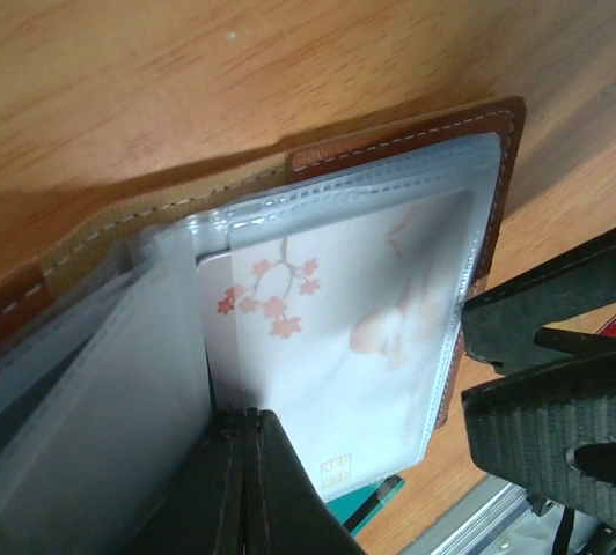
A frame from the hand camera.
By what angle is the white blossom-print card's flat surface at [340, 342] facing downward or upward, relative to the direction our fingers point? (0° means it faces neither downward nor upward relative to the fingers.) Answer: down by 6°
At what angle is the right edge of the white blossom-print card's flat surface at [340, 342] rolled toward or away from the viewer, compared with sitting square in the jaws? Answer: away by 22°
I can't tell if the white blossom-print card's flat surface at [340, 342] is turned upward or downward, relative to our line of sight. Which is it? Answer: down
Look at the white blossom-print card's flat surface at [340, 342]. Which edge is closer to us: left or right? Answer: left
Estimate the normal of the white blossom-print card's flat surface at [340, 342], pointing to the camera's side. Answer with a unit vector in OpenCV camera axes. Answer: [0.47, 0.50, -0.73]
